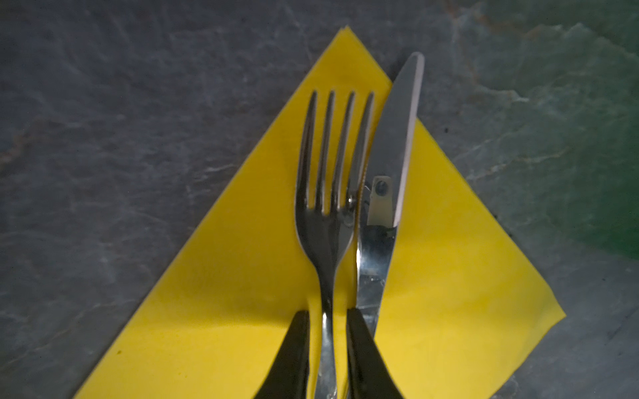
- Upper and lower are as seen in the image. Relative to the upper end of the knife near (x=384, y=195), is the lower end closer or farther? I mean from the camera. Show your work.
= Ends: lower (x=361, y=331); upper (x=408, y=52)
Axis, upper to lower (right, down, forward): [-0.07, 0.93, 0.36]
Result: farther
